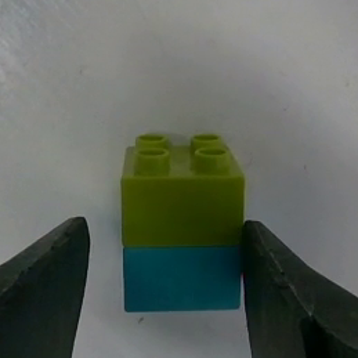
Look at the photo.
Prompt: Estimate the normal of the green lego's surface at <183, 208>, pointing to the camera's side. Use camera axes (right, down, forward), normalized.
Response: (0.08, 0.27, -0.96)

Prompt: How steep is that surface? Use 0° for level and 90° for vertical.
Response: 3 deg.

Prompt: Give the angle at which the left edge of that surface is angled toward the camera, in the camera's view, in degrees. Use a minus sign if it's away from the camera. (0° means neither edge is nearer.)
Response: 5

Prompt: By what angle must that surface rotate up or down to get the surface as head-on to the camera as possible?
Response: Turn it 19 deg up.

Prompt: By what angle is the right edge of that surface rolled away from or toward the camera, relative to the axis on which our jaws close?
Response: 5 deg away from the camera.

